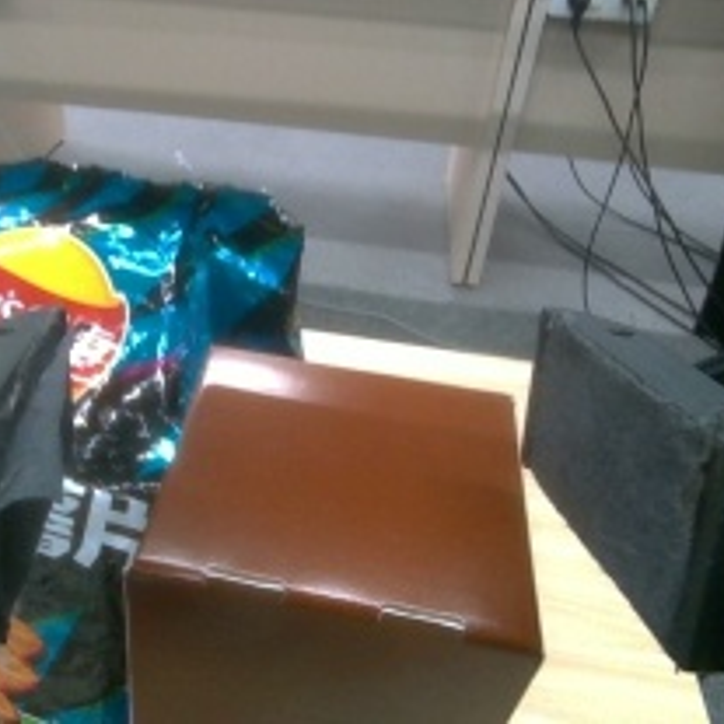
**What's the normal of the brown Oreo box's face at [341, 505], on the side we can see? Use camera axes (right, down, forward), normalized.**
[0.16, -0.77, -0.62]

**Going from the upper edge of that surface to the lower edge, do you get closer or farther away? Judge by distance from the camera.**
Closer

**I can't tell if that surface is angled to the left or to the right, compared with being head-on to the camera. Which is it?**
To the right

